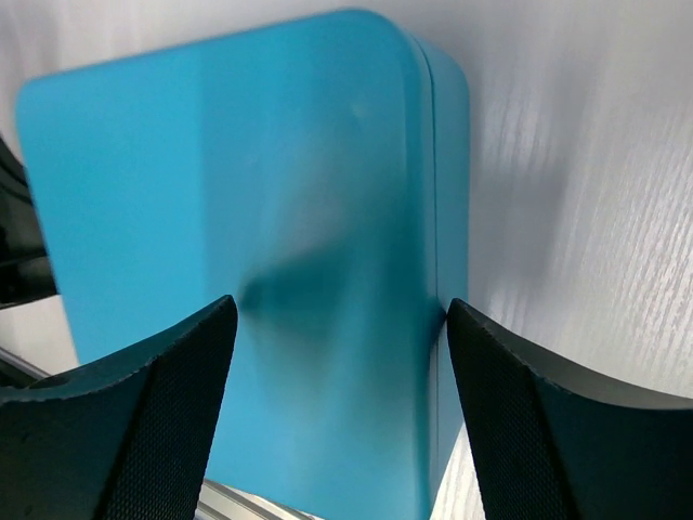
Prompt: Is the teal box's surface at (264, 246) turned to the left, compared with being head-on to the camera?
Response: Yes.

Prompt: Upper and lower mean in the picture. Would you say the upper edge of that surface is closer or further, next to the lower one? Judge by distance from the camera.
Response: Closer.

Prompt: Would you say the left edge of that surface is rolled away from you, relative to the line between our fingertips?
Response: Yes.

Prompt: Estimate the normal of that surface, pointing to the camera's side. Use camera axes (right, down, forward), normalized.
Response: x=-0.42, y=0.26, z=-0.87

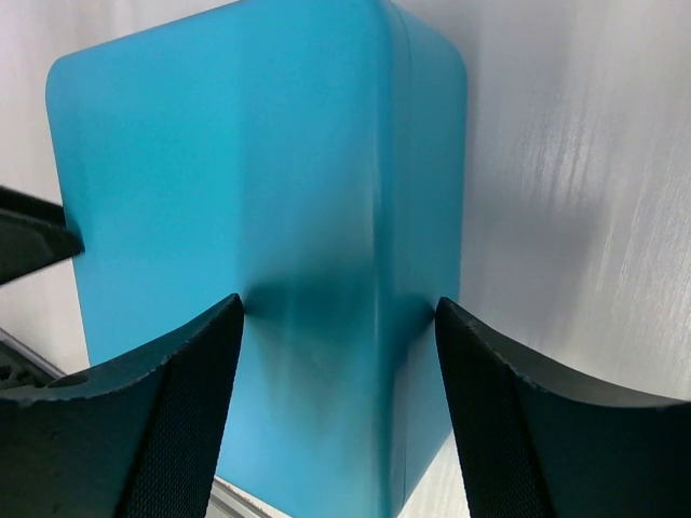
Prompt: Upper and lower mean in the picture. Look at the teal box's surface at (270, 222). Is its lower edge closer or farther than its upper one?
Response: Farther.

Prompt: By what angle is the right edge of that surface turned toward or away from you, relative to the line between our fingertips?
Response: Toward by 33°.

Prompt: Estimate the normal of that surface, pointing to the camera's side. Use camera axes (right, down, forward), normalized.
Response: x=-0.54, y=0.18, z=-0.82

